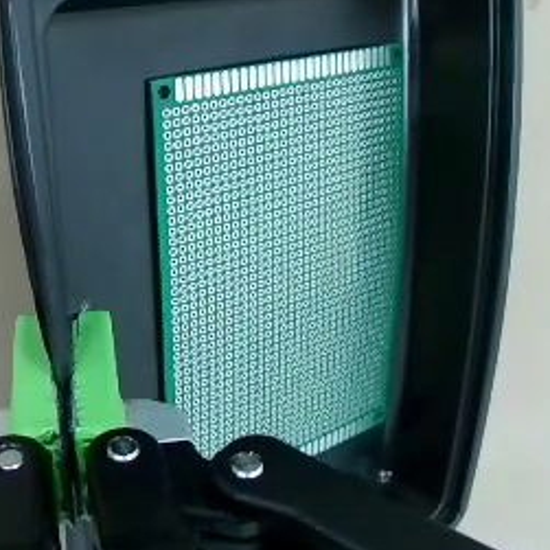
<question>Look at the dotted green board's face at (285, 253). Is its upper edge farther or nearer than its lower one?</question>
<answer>Nearer.</answer>
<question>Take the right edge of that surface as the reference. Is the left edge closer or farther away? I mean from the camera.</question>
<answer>Closer.</answer>
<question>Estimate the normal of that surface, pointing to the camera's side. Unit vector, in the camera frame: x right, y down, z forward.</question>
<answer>x=0.56, y=0.34, z=-0.76</answer>
